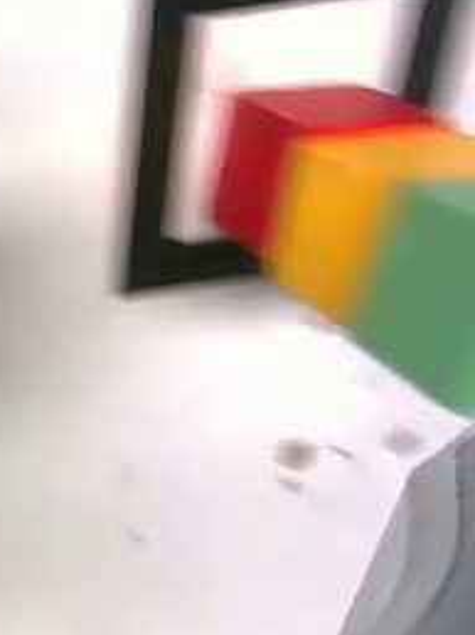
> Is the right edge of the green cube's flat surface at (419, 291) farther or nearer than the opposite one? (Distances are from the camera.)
Nearer.
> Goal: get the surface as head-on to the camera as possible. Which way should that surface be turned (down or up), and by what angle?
Turn it 6° up.
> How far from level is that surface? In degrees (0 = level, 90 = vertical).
87°.
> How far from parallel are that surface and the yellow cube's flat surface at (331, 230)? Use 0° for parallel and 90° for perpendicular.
3°.
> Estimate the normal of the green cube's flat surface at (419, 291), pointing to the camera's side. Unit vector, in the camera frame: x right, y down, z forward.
x=-0.84, y=0.08, z=-0.54
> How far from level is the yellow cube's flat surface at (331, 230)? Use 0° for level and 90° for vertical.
86°.
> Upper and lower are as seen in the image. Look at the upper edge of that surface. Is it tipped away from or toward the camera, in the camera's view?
Toward.
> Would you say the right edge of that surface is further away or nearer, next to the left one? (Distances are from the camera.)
Nearer.
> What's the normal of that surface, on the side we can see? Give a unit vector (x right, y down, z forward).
x=-0.83, y=0.14, z=-0.55
